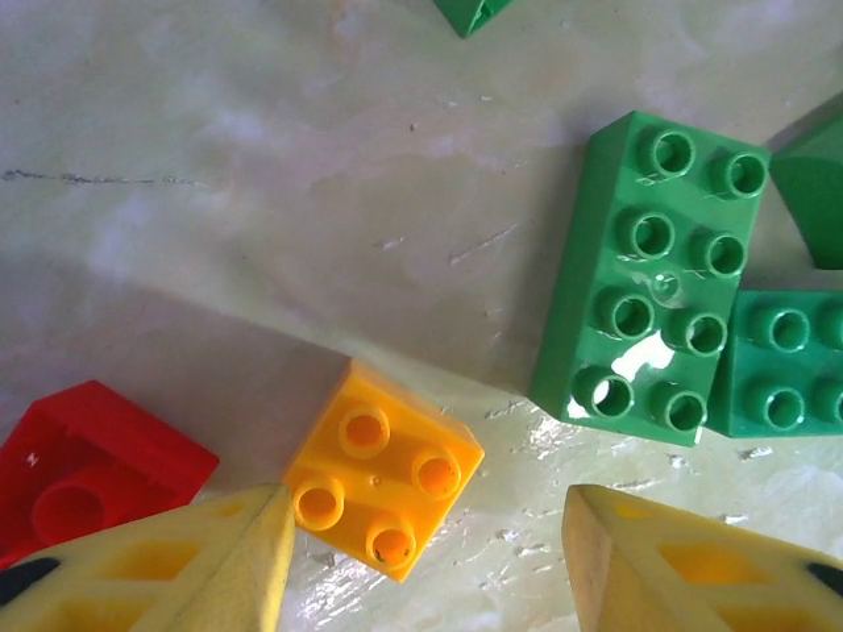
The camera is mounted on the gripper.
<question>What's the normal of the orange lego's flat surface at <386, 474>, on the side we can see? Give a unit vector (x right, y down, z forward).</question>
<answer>(0.09, 0.05, -0.99)</answer>
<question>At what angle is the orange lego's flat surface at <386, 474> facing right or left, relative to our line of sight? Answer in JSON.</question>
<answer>{"direction": "right", "degrees": 2}</answer>
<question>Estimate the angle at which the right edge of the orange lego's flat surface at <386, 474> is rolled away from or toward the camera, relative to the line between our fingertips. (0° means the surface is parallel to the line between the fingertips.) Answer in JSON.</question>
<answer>{"direction": "away", "degrees": 6}</answer>
